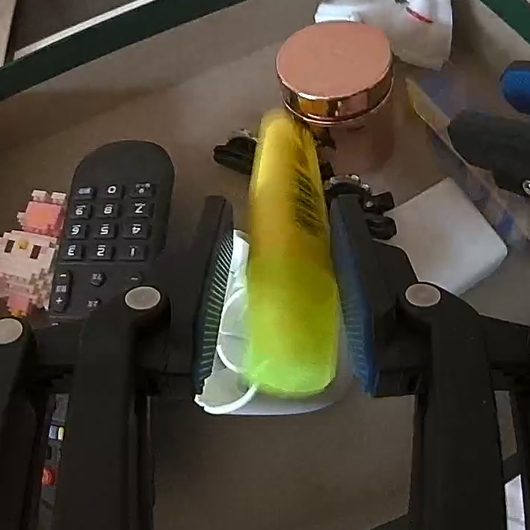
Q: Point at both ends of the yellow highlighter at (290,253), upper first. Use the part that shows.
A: (287,109) and (292,396)
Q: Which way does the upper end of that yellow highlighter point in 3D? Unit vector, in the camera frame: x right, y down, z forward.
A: x=0.03, y=-0.79, z=0.62
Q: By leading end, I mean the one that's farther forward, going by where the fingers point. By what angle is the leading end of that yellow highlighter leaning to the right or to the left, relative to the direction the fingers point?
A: 1 degree right
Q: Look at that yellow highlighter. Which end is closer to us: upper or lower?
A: Lower
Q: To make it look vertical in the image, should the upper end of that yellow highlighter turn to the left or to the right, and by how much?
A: Turn it 1 degree right
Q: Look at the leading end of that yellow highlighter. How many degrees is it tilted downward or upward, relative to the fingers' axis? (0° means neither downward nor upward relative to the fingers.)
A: 15 degrees up
